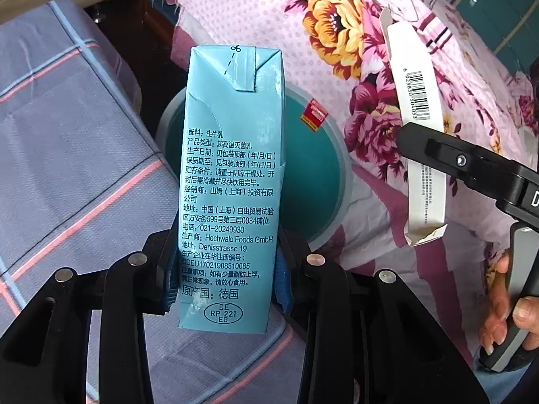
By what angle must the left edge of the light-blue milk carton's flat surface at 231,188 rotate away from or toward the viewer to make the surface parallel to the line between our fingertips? turn it toward the viewer by 2 deg
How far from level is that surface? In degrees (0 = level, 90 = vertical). 24 deg
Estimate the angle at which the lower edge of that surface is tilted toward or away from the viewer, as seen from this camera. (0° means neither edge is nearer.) away by 2 deg
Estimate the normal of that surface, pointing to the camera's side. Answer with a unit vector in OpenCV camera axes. [0.16, 0.10, -0.98]
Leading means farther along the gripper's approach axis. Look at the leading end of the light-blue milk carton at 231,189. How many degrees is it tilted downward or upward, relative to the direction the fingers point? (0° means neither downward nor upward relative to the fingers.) up by 69 deg
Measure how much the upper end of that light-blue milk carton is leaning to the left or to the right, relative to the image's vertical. right by 3 deg
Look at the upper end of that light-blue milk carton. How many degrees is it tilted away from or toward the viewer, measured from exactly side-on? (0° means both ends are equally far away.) toward by 4 deg
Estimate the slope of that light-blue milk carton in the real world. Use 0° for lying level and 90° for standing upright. 20 deg
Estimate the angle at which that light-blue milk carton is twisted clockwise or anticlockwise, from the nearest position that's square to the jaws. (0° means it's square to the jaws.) clockwise by 3 deg
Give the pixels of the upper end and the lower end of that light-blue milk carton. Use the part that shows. 238,45 and 222,331
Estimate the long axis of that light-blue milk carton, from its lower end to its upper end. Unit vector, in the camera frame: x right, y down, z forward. [0.05, -0.99, -0.09]
